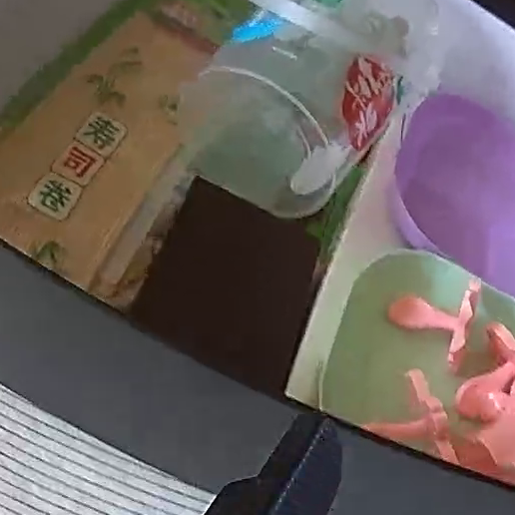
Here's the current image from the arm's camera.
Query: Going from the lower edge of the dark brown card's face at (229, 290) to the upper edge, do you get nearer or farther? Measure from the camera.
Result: Farther
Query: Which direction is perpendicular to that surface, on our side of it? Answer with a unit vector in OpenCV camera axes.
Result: (0.31, -0.51, -0.80)
